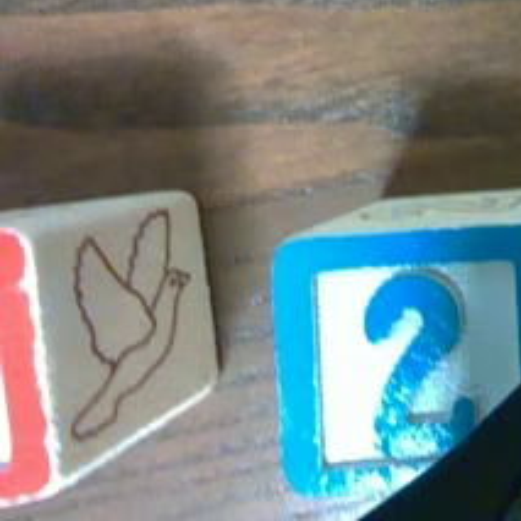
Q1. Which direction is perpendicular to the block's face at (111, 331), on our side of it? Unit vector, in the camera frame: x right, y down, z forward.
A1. x=0.88, y=-0.09, z=-0.46

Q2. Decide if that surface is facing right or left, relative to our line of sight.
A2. right

